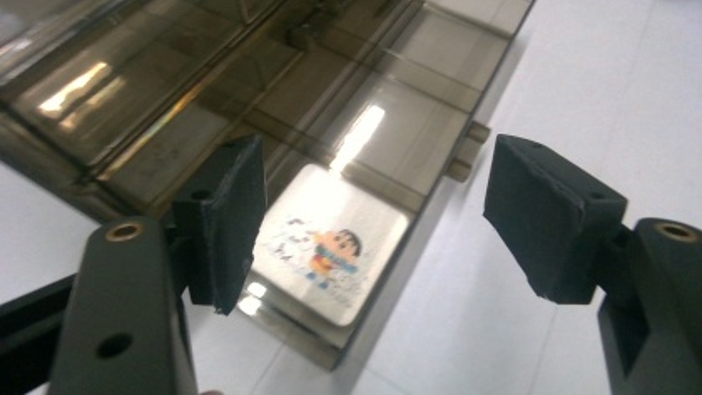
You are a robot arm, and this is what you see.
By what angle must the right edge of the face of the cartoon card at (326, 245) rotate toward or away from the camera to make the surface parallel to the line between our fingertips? Turn it toward the camera by 2°
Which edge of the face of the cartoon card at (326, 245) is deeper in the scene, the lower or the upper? The upper edge
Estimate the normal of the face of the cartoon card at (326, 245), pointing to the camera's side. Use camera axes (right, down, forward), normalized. (0.03, -0.47, -0.88)
